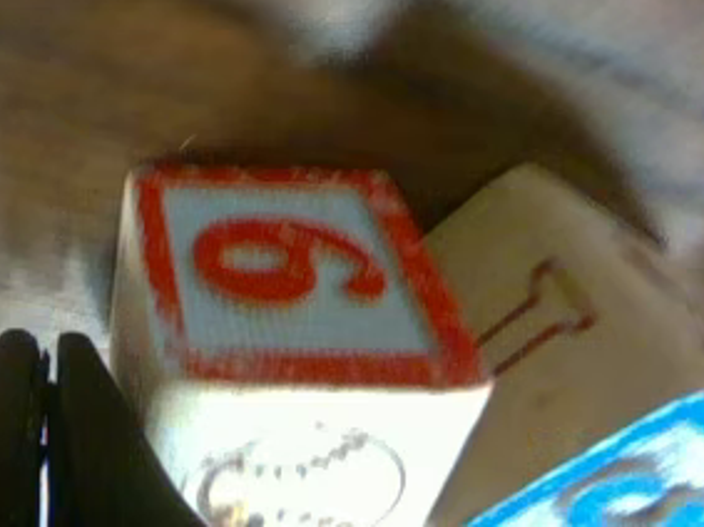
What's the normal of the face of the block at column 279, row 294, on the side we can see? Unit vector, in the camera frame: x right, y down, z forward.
[0.30, -0.64, -0.71]

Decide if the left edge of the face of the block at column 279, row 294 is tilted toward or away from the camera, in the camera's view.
toward

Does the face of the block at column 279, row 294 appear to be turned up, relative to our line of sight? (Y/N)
Y

